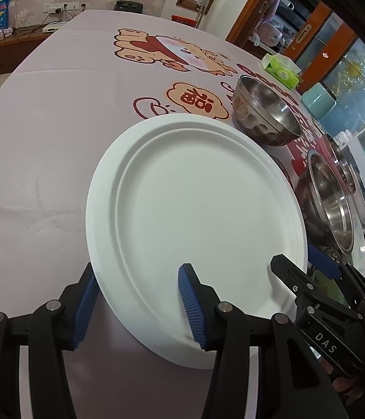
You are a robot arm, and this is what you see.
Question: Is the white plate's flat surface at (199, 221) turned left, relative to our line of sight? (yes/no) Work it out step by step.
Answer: Normal (right, down, forward): x=0.41, y=-0.34, z=-0.84
Result: No.

